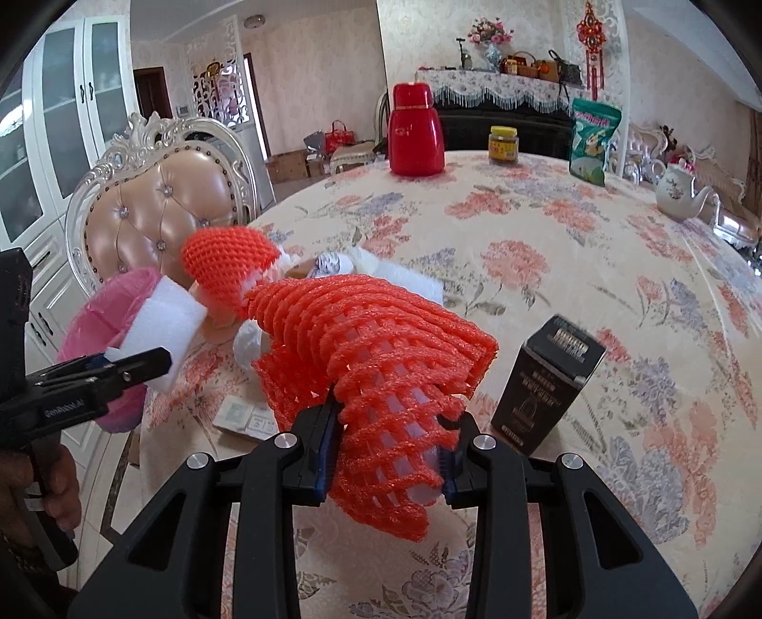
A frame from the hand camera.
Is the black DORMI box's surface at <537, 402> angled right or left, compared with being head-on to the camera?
Left.
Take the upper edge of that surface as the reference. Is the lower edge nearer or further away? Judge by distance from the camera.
Further away.
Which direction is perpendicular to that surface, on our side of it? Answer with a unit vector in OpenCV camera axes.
(-0.82, 0.42, -0.40)
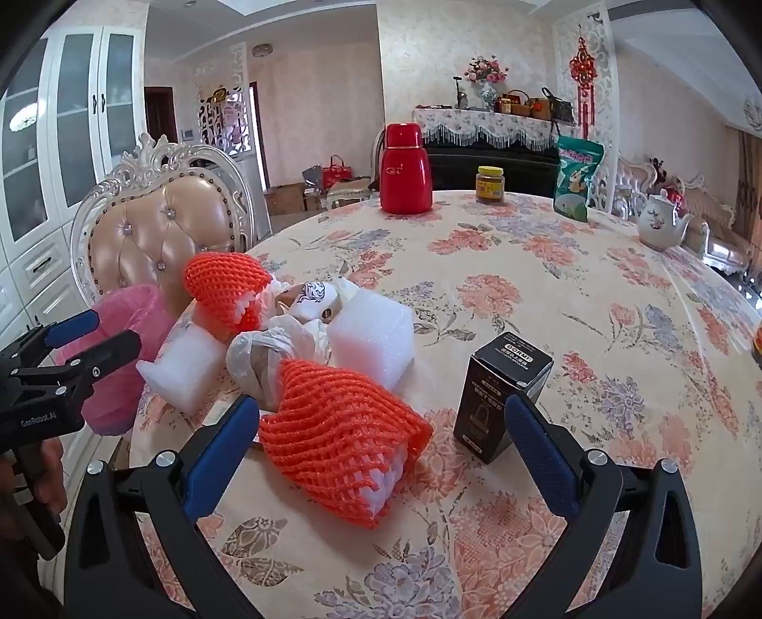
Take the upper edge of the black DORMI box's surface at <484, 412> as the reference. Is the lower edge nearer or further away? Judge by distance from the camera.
Further away.
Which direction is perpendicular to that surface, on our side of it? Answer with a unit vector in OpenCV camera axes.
(-0.81, 0.34, -0.47)
